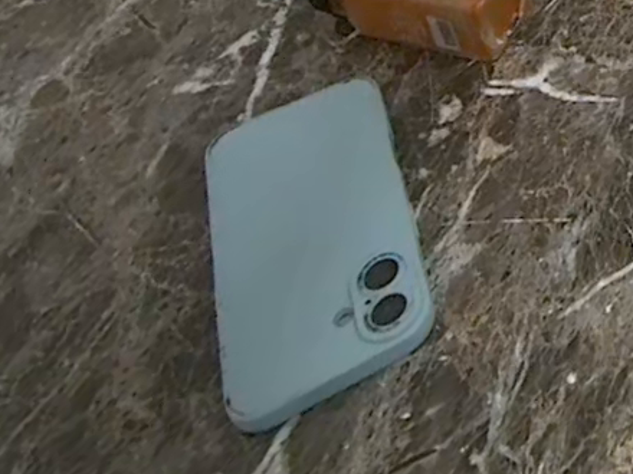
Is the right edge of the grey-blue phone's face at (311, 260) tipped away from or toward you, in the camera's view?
toward
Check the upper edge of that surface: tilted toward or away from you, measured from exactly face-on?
away
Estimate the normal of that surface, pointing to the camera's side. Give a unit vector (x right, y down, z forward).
x=-0.35, y=-0.56, z=-0.75
